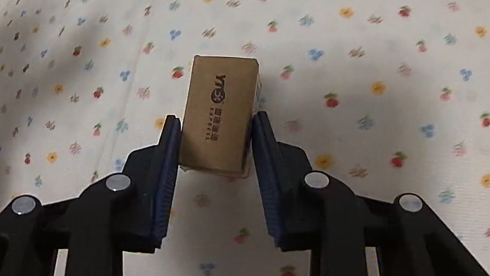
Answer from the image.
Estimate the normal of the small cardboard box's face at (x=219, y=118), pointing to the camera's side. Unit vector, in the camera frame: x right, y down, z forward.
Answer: x=-0.06, y=-0.10, z=-0.99
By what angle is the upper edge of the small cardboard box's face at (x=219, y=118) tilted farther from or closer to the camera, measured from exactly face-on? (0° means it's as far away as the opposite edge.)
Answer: Farther from the camera by 9°.
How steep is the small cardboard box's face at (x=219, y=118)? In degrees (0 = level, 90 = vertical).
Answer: 12°.
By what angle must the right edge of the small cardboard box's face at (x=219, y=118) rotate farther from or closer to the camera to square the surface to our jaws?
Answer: Turn it farther from the camera by 9°.
